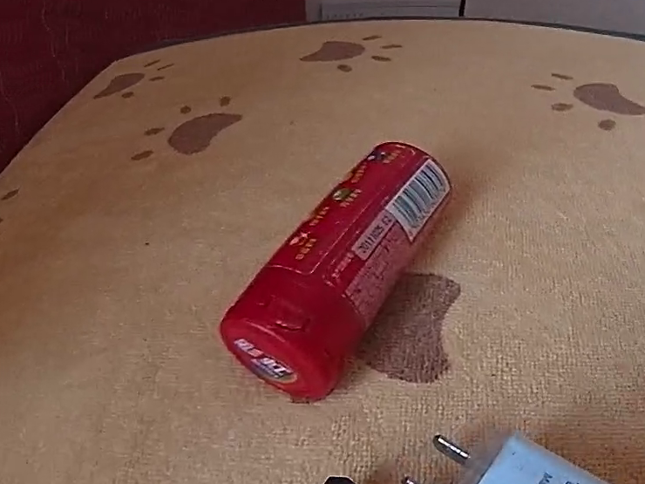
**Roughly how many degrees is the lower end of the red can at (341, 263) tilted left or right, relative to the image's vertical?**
35 degrees left.

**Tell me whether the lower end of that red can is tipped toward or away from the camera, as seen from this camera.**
Toward.

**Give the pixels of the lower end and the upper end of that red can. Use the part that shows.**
(264, 380) and (426, 152)

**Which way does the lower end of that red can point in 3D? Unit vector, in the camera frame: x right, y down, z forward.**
x=-0.49, y=0.63, z=-0.60

